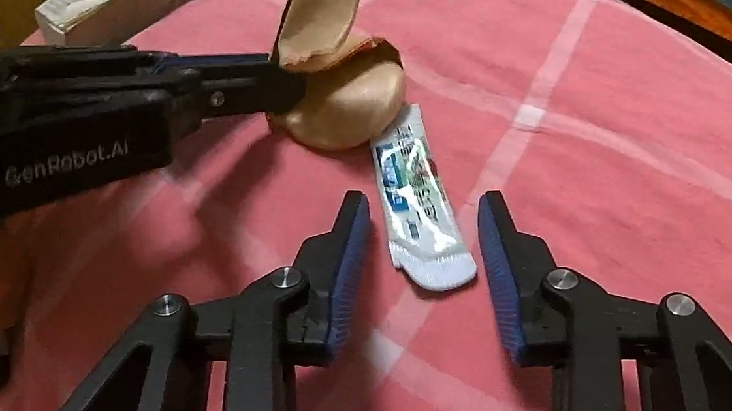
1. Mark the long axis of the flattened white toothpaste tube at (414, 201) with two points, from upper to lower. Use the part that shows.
(393, 108) and (437, 294)
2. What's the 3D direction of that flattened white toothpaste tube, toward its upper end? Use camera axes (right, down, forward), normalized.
[-0.12, -0.85, 0.52]
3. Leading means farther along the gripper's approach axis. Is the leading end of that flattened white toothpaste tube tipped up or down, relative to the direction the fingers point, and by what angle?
29 degrees up
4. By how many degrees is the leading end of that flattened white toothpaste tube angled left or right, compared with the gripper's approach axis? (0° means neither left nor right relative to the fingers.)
13 degrees left
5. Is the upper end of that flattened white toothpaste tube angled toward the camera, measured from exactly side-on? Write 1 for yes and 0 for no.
0
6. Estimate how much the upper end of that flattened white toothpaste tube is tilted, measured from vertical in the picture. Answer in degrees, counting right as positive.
-13
